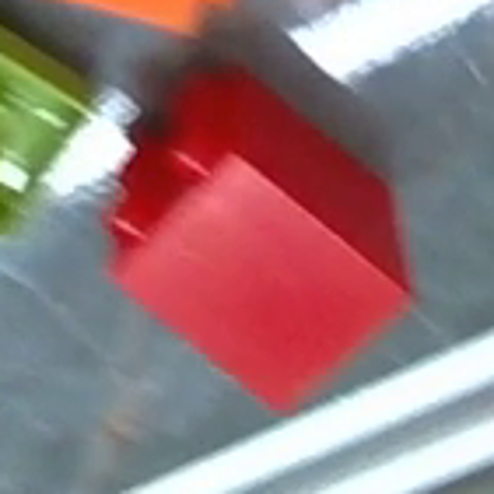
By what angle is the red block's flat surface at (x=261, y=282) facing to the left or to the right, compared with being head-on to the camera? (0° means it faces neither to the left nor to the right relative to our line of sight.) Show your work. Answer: Normal (right, down, forward): (0.00, 0.54, -0.84)
Result: 1 degree right
